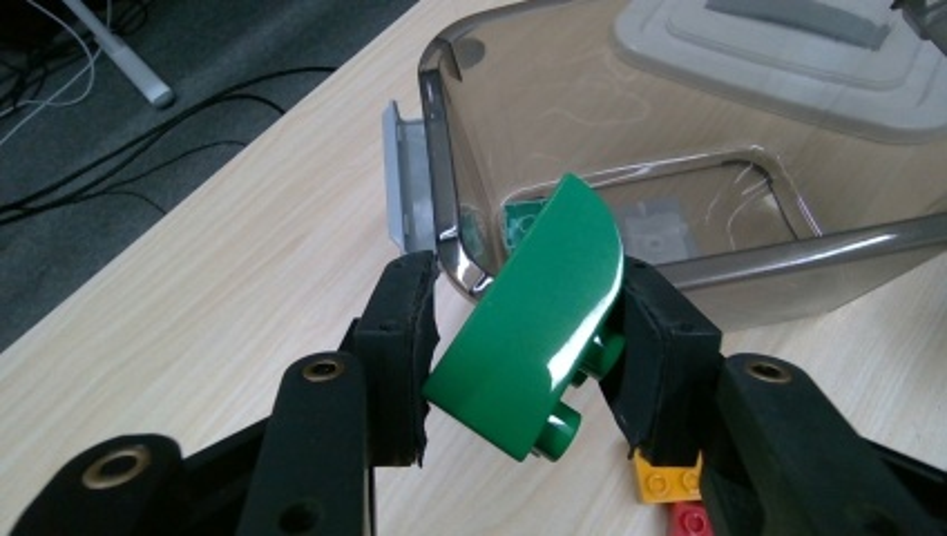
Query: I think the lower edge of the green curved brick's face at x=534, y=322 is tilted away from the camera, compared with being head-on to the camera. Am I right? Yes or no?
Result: no
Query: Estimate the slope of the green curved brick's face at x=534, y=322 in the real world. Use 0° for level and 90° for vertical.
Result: 13 degrees
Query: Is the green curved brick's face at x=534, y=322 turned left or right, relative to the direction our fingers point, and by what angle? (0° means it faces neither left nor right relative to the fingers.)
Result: right by 1 degree
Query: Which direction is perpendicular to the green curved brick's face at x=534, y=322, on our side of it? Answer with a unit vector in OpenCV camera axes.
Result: (0.02, -0.35, -0.94)
